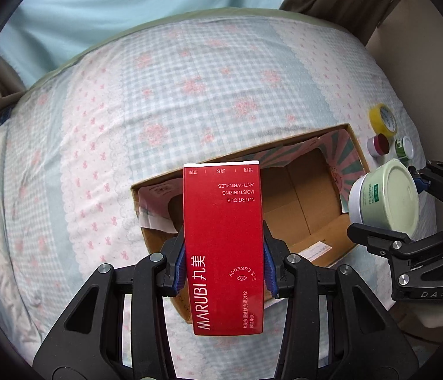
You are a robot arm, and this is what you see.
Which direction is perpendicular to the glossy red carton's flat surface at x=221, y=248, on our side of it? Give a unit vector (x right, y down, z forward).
(-0.03, -0.12, -0.99)
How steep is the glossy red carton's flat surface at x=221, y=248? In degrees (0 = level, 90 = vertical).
5°
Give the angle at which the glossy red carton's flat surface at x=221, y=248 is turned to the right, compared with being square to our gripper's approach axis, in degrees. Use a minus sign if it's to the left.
-1
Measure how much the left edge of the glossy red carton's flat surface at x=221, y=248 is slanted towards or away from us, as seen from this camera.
2° away
